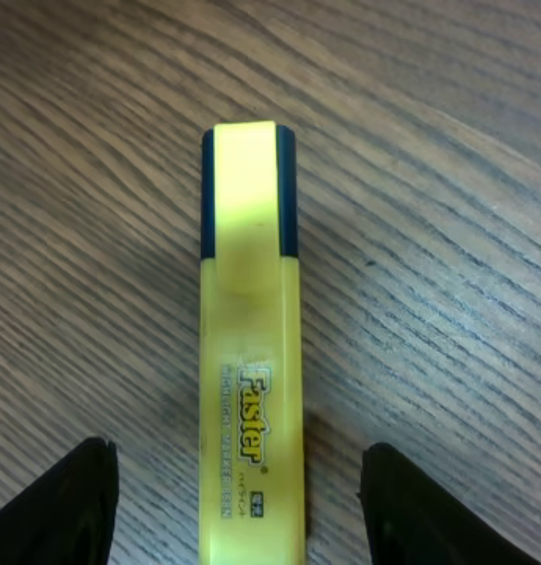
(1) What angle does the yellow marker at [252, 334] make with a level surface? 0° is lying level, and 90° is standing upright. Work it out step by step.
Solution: Ends: upper [250, 123]; lower [254, 564]
Axis, lower to upper (right, down, forward): (-0.01, -0.99, 0.10)
Up: (-0.08, -0.09, -0.99)
Result: 1 degree.
